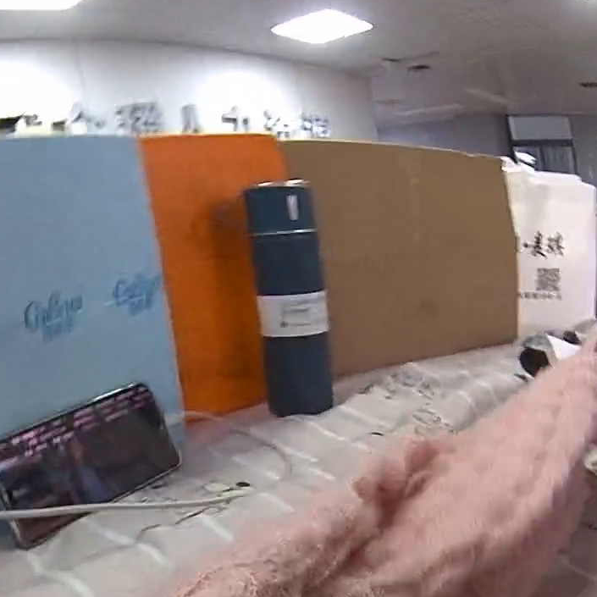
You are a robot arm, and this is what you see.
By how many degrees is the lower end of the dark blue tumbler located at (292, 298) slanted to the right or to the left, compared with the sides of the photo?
7 deg right.
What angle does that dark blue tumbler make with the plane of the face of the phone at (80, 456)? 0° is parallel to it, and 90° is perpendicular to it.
23 deg.
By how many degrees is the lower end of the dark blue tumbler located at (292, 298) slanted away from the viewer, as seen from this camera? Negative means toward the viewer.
7
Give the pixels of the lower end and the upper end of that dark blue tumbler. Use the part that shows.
(305, 415) and (276, 182)
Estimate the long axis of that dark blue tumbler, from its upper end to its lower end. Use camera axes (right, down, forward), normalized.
[0.10, 0.99, 0.12]
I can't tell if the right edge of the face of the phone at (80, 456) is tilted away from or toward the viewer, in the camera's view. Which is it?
Away.
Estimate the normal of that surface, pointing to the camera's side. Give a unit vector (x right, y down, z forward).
[0.76, -0.41, -0.51]
